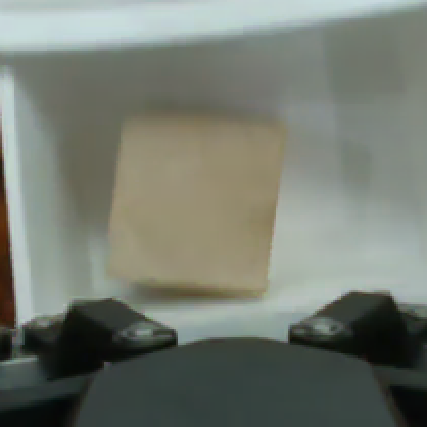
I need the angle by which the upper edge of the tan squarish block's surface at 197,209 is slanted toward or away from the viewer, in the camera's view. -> toward by 5°
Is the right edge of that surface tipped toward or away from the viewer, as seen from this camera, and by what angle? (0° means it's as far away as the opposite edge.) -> toward by 3°
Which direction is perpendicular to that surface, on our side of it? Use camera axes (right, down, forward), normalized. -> [-0.03, 0.08, -1.00]
